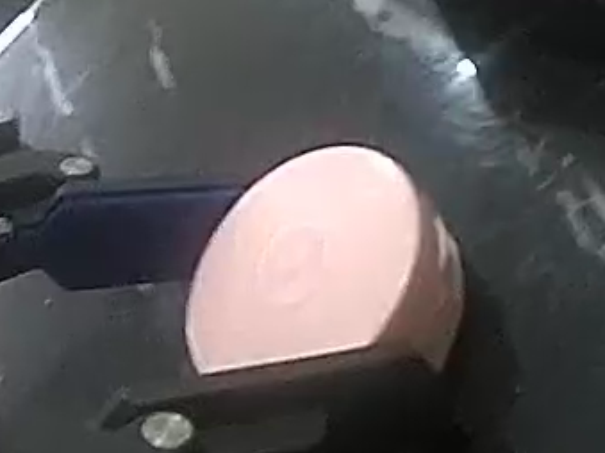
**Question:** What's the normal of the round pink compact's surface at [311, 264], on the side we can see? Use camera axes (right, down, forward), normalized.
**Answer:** [-0.51, -0.57, -0.65]

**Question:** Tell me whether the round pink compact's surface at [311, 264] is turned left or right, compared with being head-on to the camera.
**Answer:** Left

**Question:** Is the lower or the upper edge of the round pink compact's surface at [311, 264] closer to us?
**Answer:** The lower edge

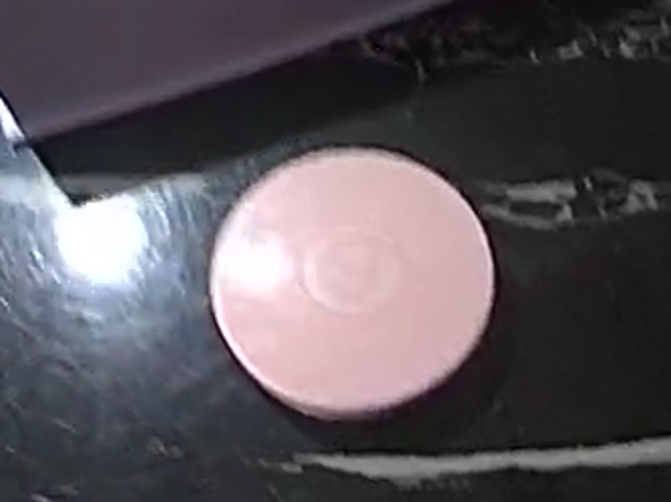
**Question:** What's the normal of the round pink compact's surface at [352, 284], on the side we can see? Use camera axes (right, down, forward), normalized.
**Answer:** [-0.03, -0.25, -0.97]

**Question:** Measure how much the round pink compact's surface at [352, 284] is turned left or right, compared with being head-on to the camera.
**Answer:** Left by 1 degree

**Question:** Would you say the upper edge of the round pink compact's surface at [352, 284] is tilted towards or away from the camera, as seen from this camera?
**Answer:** Away from the camera

